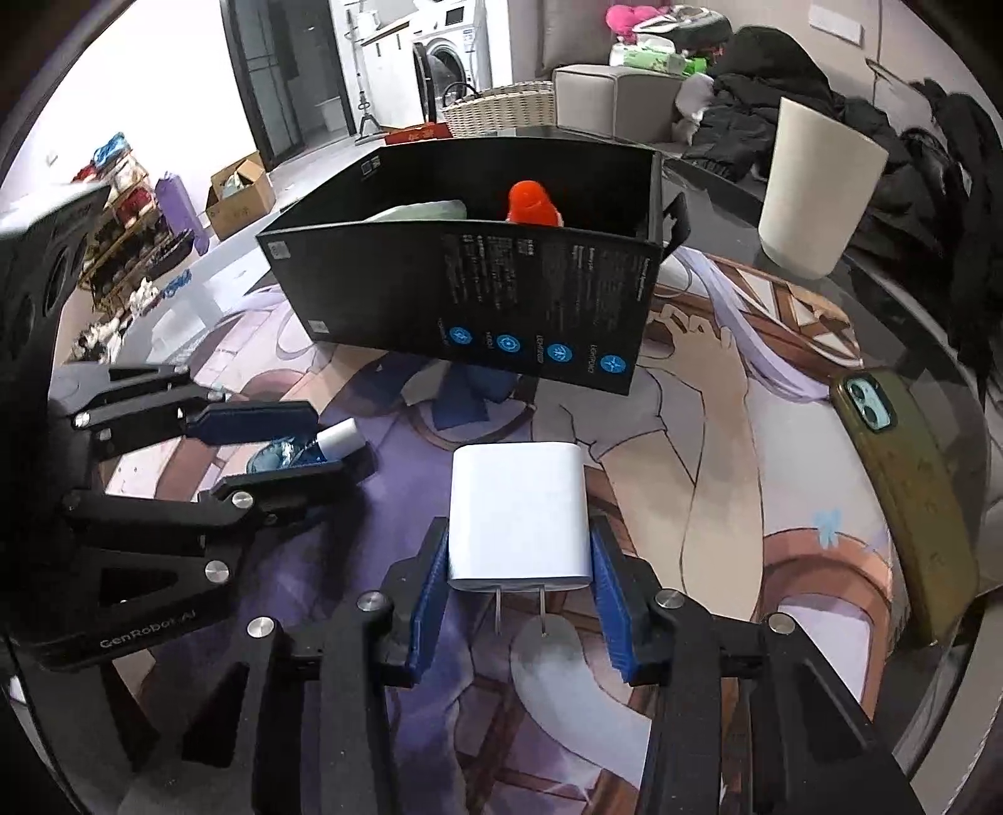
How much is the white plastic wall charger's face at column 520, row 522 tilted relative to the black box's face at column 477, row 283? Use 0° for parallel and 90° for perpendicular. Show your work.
Normal (right, down, forward): (-0.10, -0.59, -0.80)
Other normal: (-0.29, 0.79, -0.55)
Result: 90°
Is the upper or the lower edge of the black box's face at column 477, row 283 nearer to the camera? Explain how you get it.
Normal (right, down, forward): (-0.29, 0.79, -0.55)
Result: upper
